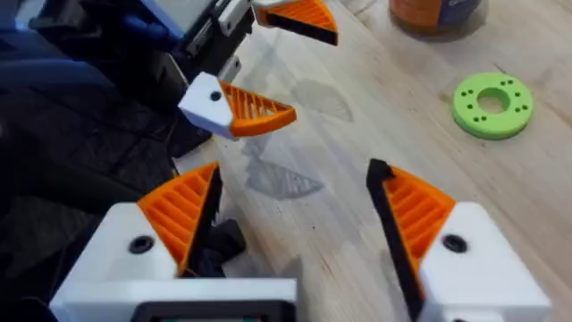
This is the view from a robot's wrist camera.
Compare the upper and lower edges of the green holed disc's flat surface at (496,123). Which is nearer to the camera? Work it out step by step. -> Normal (right, down, forward): [-0.22, -0.37, -0.90]
Result: Lower.
